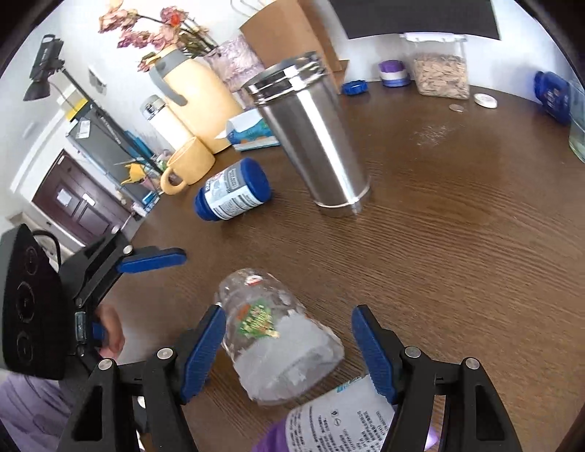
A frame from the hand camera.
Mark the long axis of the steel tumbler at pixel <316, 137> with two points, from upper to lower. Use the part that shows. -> <278, 62> and <347, 216>
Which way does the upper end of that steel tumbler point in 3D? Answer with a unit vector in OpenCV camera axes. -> (-0.41, -0.62, -0.67)
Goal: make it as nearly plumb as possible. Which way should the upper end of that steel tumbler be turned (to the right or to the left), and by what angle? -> Turn it to the left by 3°
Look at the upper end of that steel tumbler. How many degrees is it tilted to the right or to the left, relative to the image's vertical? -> To the left by 24°
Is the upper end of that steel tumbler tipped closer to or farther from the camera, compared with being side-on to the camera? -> Closer to the camera
